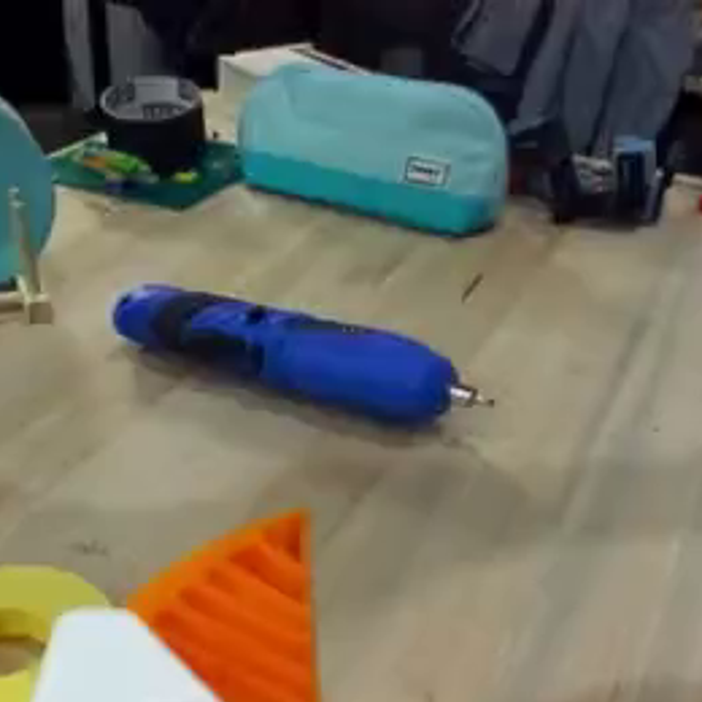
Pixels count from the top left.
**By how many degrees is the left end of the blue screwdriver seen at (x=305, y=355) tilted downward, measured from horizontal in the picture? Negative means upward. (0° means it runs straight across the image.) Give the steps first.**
Ends: left (x=116, y=301); right (x=491, y=407)
Result: -16

